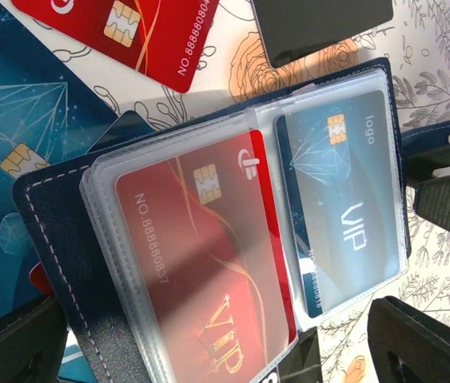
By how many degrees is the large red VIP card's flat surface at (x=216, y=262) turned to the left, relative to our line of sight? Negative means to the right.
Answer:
-39
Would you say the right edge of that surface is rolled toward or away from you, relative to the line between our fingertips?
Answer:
Away
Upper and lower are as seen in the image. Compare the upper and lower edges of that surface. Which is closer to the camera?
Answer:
Upper
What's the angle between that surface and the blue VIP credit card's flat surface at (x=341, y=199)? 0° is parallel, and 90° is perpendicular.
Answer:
10 degrees
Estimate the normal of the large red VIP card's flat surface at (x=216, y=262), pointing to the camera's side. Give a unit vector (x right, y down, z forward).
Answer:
x=0.63, y=0.10, z=-0.77
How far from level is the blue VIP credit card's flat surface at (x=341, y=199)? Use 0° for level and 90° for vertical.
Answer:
6 degrees
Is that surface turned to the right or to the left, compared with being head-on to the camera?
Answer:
Right
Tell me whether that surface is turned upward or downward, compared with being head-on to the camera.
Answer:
Down
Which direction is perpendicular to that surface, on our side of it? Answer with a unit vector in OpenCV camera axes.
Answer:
x=0.48, y=0.14, z=-0.87
